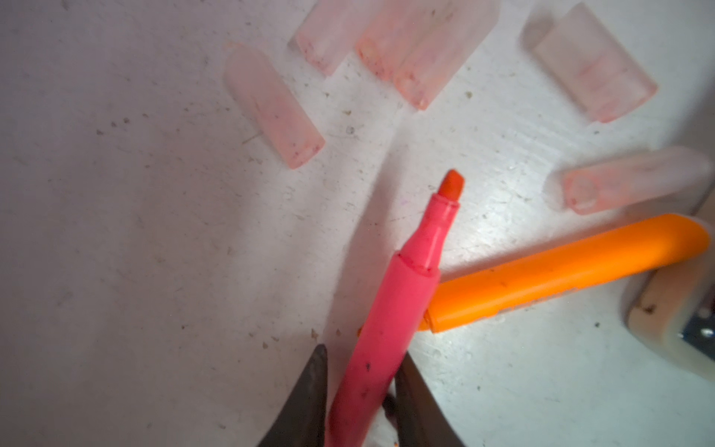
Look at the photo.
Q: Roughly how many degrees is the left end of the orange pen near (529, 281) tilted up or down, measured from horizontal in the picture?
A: 18 deg down
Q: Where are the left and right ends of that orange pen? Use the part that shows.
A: (416, 318) and (706, 223)
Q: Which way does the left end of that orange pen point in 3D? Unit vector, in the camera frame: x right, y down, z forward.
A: x=-0.95, y=0.30, z=0.04
